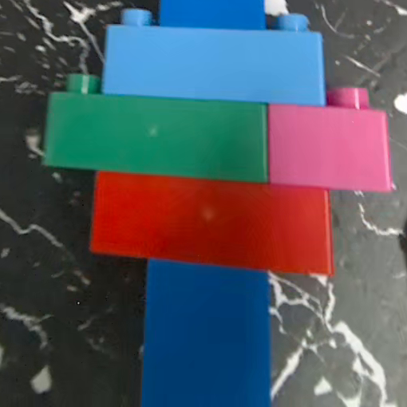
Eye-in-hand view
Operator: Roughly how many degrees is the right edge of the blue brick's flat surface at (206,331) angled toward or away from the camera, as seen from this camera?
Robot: 4° toward.
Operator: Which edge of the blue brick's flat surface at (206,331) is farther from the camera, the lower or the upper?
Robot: Lower.
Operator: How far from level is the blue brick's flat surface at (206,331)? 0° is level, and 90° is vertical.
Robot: 5°.
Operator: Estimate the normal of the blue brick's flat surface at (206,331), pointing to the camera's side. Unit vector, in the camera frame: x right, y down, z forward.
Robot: [-0.06, 0.19, -0.98]
